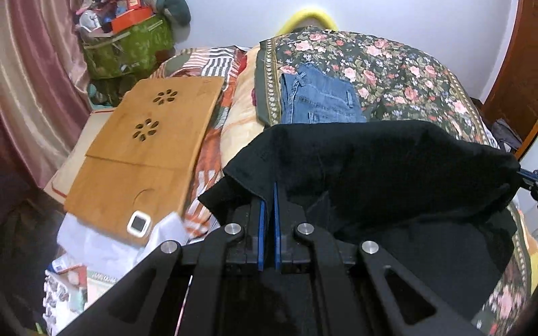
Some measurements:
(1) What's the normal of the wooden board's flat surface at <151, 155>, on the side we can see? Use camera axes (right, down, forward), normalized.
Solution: (0.03, -0.56, -0.82)
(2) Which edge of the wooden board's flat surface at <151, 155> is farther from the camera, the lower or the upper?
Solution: Upper.
